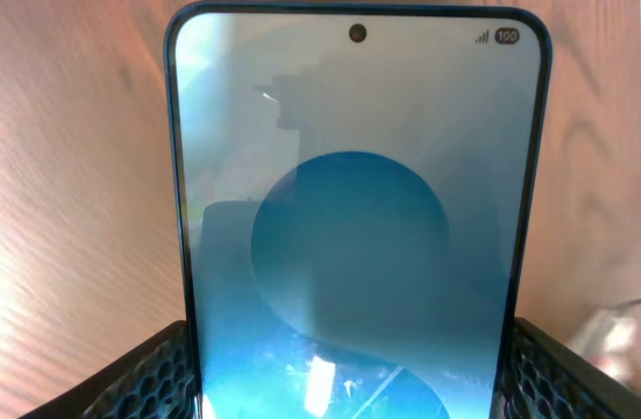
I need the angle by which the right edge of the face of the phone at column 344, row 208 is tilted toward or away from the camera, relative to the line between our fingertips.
1° toward

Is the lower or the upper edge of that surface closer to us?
upper

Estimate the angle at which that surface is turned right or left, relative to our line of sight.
0°

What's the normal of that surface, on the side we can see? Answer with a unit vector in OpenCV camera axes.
[-0.06, 0.23, -0.97]

